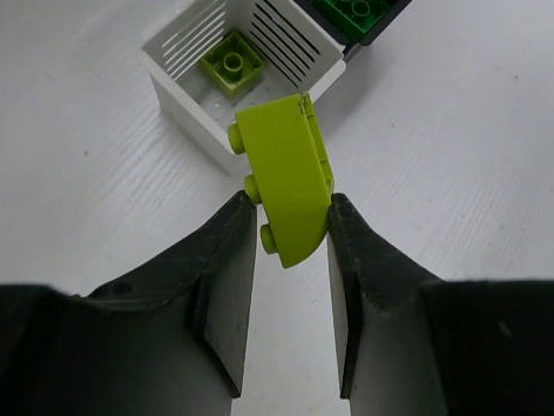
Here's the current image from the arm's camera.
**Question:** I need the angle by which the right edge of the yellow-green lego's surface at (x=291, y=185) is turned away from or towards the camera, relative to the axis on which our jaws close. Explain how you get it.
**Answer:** Normal (right, down, forward): x=-0.16, y=0.29, z=-0.94
Line between the fingertips: x=1.00, y=0.00, z=-0.07
Result: towards the camera by 5 degrees

